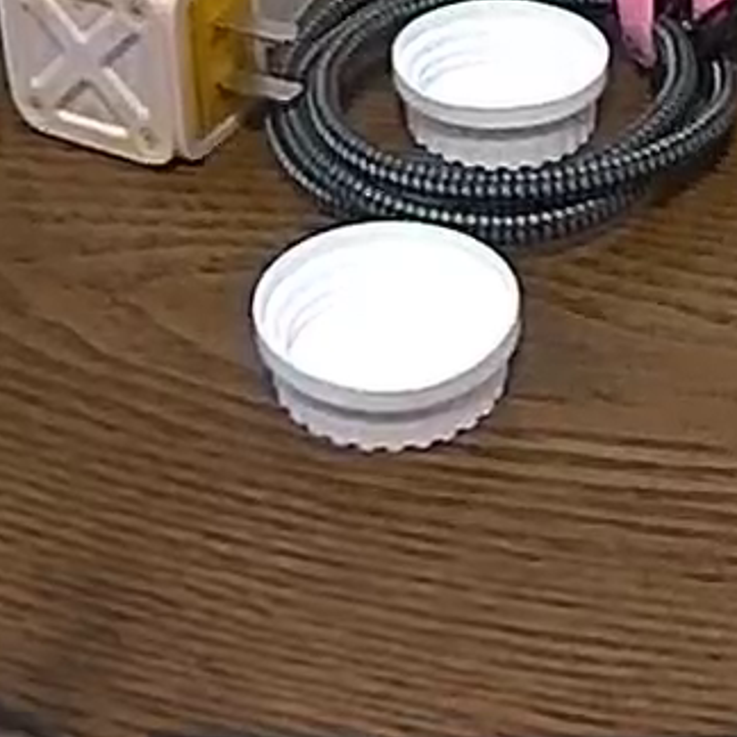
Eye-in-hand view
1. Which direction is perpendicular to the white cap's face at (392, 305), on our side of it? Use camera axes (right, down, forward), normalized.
[-0.07, -0.72, -0.69]
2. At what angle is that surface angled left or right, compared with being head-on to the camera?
5° left
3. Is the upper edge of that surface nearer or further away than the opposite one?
Further away
